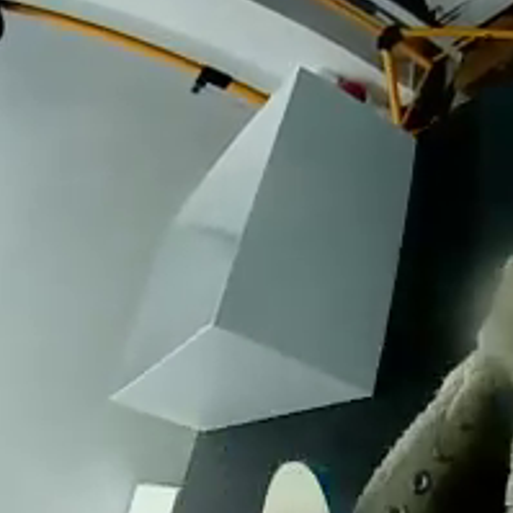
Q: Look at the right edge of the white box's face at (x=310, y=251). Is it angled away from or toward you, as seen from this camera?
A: Away.
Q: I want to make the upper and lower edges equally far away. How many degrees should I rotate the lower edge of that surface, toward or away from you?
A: Turn it away from me by 25 degrees.
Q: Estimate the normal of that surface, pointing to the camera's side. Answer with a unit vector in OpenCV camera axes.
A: [0.45, -0.35, -0.82]
